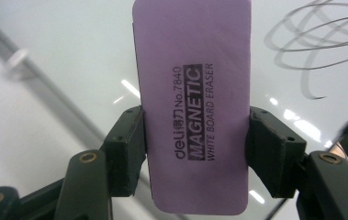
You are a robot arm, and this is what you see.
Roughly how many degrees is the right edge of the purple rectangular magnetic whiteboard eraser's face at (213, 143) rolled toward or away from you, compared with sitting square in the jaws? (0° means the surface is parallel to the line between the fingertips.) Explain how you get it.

Normal (right, down, forward): x=-0.12, y=0.21, z=-0.97
Line between the fingertips: x=1.00, y=0.01, z=-0.01
Result: 6° toward.

